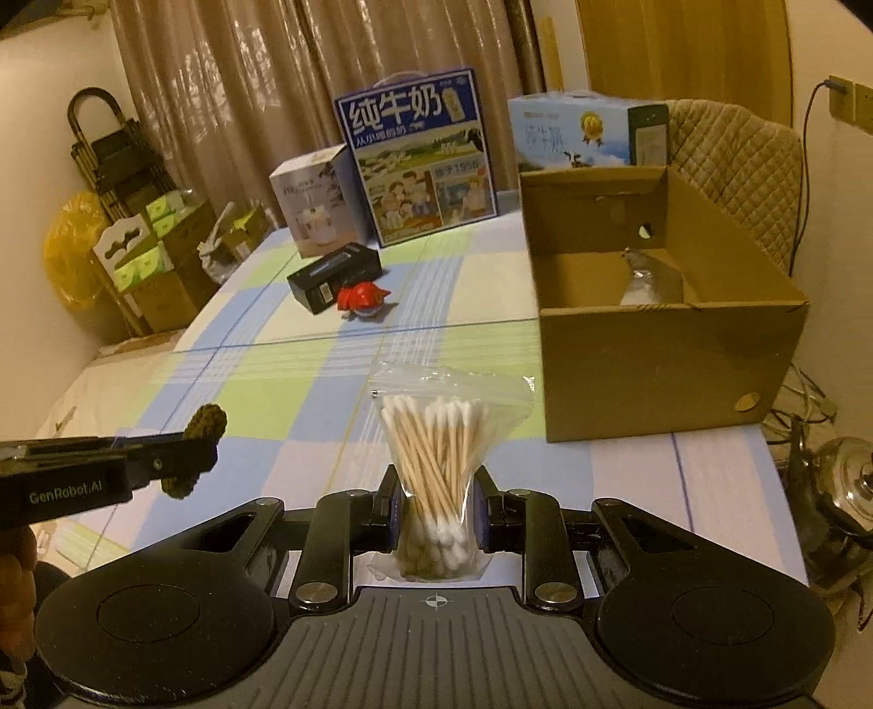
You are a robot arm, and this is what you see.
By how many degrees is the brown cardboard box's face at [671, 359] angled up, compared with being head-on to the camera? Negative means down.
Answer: -43
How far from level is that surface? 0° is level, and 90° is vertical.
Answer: 90 deg
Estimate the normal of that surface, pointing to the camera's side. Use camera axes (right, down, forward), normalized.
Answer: x=-0.14, y=0.64, z=-0.75
